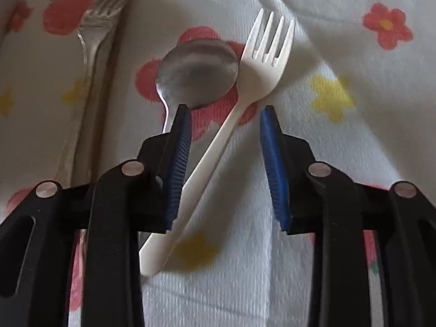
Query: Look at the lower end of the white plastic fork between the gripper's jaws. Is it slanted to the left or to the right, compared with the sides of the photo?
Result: Left.
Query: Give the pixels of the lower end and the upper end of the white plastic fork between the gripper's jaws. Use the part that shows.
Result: (143, 275) and (285, 15)
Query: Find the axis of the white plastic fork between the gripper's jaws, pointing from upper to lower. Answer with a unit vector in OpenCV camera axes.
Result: (-0.47, 0.88, -0.07)
